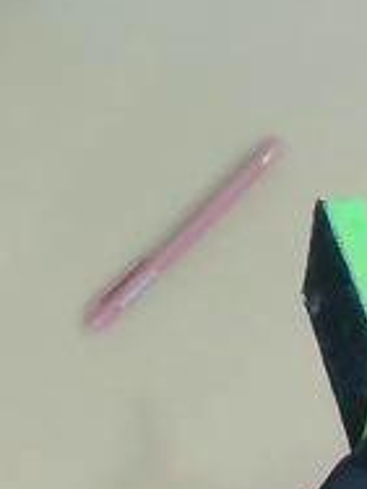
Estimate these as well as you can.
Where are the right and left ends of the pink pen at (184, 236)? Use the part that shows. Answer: (279, 144) and (87, 326)
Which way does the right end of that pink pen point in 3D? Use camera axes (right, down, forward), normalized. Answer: [0.72, -0.68, 0.13]
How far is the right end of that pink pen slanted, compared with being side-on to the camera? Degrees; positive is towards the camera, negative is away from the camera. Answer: -8
